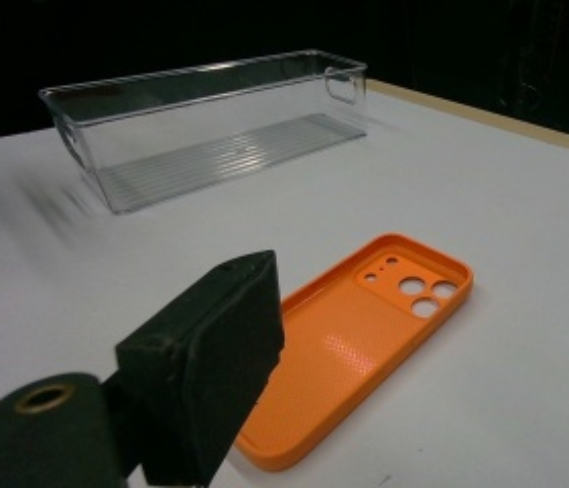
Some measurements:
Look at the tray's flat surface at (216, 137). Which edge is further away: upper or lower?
Lower.
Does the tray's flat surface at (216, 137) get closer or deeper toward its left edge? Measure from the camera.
Closer.
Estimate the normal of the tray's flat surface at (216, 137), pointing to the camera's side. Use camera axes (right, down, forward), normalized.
(0.54, 0.44, -0.72)
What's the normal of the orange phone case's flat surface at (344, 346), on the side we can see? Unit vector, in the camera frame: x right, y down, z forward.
(-0.15, -0.81, -0.57)
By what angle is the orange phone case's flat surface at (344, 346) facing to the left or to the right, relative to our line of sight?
Left by 7 deg.
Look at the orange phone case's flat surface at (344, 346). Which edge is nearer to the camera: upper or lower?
Lower.
